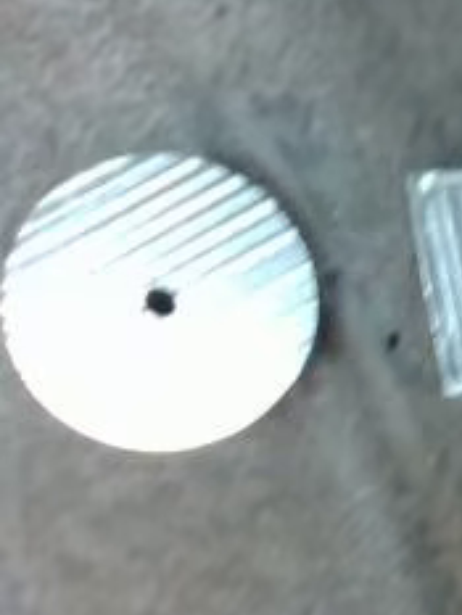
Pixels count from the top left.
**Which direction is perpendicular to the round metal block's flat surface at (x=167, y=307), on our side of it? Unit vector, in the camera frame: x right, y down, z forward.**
[-0.06, -0.05, -1.00]

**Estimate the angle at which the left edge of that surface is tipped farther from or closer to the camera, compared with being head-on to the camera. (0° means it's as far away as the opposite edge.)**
5 deg farther from the camera

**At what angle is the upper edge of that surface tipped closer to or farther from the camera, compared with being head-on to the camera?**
3 deg farther from the camera

